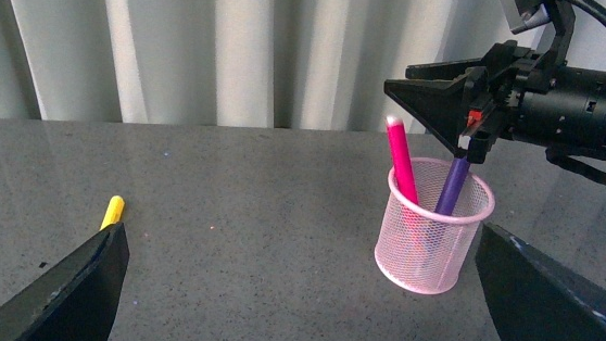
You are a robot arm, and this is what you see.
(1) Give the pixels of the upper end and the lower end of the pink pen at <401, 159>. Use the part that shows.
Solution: <392, 115> and <410, 204>
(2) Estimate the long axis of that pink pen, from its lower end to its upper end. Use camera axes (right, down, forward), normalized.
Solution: [-0.25, -0.88, -0.39]
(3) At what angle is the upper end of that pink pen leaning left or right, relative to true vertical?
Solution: Left by 21 degrees.
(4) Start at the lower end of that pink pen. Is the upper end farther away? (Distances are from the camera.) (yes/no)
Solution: No.
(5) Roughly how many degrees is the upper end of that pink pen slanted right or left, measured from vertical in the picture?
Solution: Left by 11 degrees.
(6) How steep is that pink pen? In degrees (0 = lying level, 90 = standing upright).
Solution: 69 degrees.
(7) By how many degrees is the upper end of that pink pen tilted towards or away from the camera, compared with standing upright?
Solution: Away from the camera by 3 degrees.
